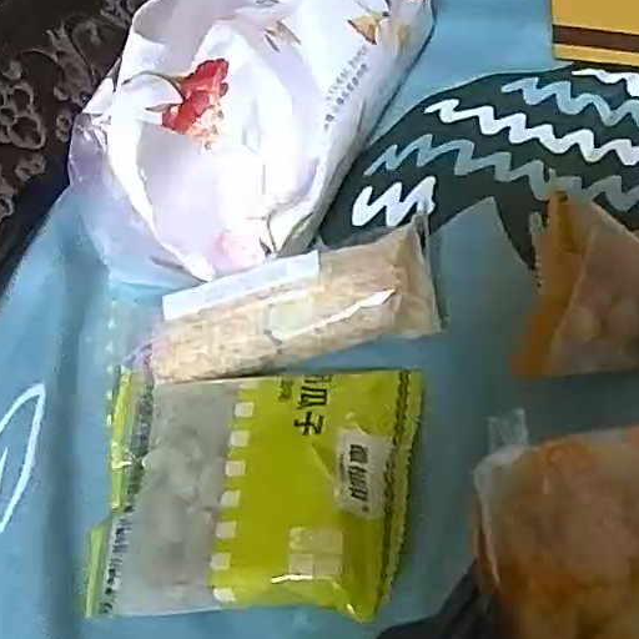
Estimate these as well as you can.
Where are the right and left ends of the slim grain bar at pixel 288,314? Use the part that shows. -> 434,276 and 146,356
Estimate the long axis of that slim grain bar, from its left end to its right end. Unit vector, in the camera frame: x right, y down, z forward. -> [0.96, -0.24, -0.18]
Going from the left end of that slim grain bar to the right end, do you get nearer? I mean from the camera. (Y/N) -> Y
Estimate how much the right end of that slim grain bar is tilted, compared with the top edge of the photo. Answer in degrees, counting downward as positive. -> -16
